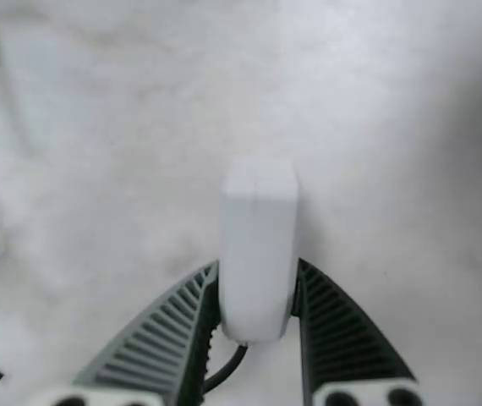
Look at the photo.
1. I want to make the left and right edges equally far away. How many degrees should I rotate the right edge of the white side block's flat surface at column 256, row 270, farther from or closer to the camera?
Turn it 3 deg farther from the camera.
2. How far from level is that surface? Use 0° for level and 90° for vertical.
2 deg.
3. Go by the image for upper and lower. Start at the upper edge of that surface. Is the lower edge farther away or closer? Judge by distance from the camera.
Farther away.
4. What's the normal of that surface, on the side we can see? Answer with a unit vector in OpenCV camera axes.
x=-0.09, y=0.33, z=-0.94
